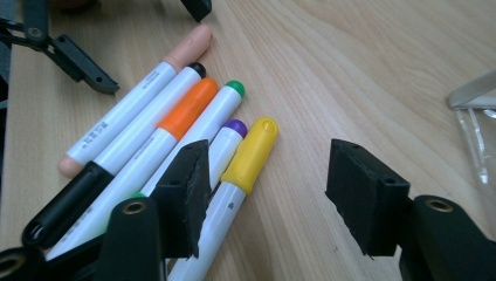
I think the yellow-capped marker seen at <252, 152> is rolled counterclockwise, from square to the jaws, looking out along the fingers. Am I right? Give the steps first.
Ends: upper <270, 118>; lower <234, 187>
Axis, lower to upper (right, down, forward): [0.43, -0.78, 0.45]
Fingers: [-0.01, -0.29, 0.96]
Result: no
